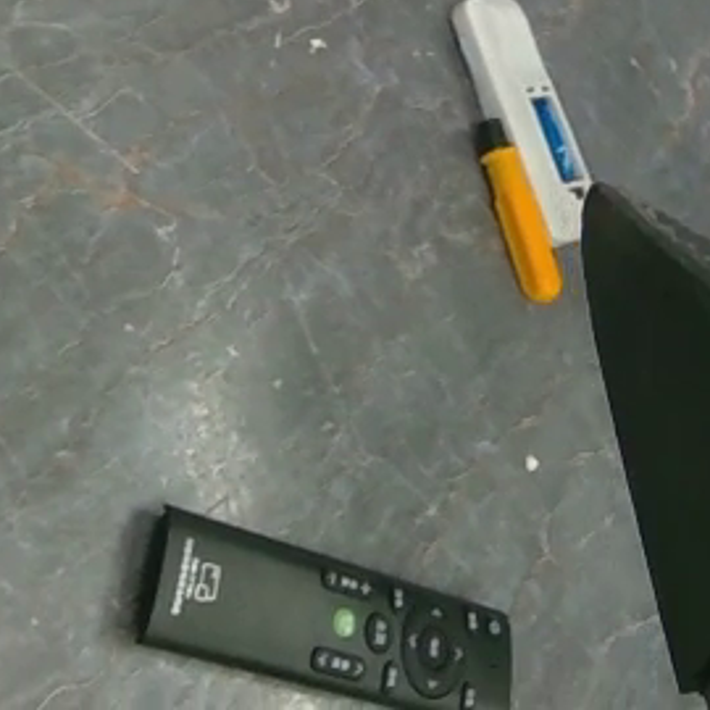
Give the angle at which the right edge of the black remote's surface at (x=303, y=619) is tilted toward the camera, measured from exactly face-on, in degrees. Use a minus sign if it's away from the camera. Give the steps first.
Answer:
Normal (right, down, forward): x=0.64, y=-0.21, z=-0.74
Result: -37
